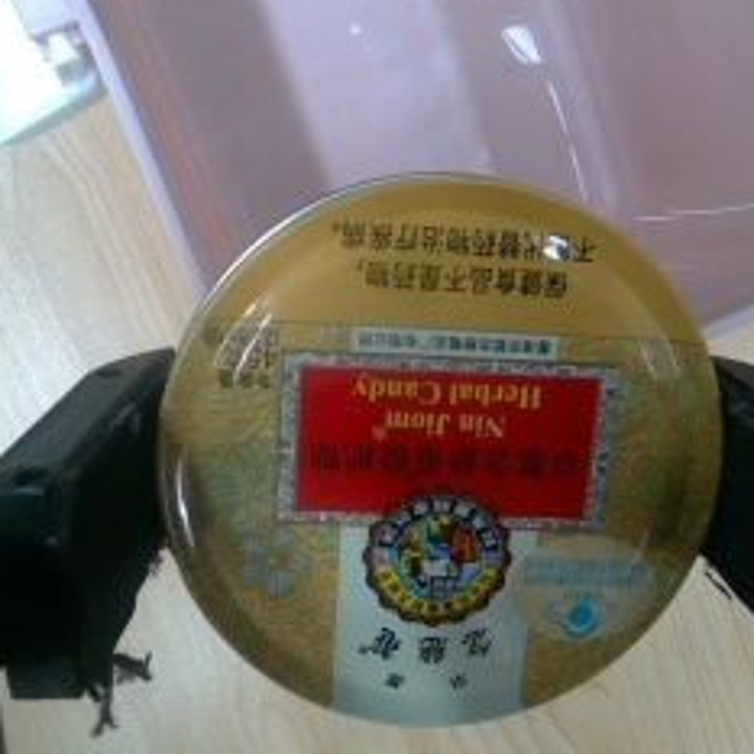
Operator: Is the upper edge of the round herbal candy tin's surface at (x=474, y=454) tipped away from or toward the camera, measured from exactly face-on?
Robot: toward
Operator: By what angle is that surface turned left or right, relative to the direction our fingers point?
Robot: right by 2 deg
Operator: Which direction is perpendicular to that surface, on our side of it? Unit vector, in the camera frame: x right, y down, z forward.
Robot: x=0.06, y=0.16, z=-0.98
